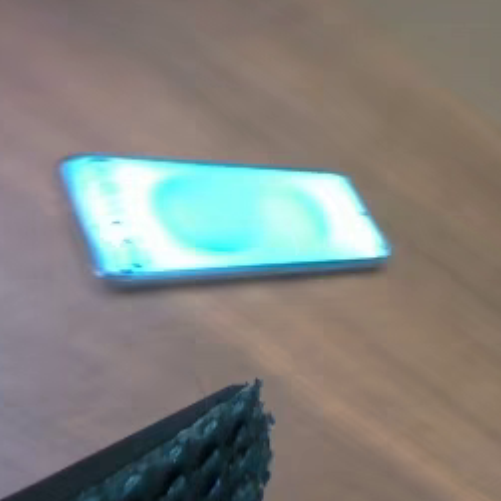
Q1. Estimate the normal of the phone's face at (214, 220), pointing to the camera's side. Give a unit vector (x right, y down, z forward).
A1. x=0.40, y=-0.64, z=-0.65

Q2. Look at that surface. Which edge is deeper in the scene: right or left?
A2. the right edge

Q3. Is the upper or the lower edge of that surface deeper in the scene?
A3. the upper edge

